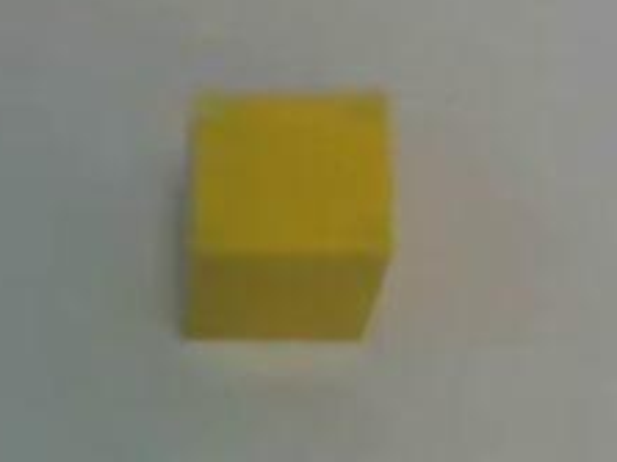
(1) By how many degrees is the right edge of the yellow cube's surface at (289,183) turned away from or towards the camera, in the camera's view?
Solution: away by 6 degrees
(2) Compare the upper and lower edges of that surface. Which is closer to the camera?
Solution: lower
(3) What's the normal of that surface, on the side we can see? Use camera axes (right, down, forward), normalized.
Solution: x=0.10, y=-0.48, z=-0.87
